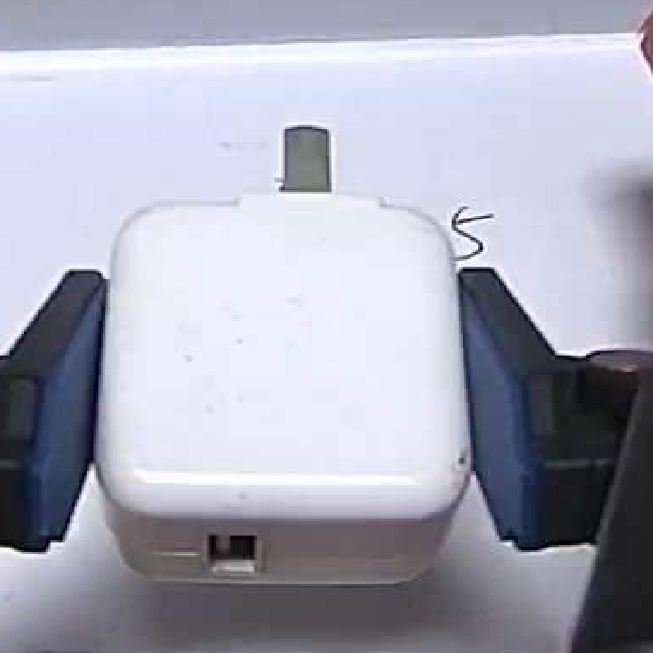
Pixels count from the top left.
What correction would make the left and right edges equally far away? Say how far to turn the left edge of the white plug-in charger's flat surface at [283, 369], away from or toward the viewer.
Turn it away from the viewer by 4 deg.
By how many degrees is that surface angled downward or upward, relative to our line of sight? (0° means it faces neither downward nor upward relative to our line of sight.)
Upward by 29 deg.
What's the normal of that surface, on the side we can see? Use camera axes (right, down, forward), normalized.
(0.08, -0.51, -0.86)
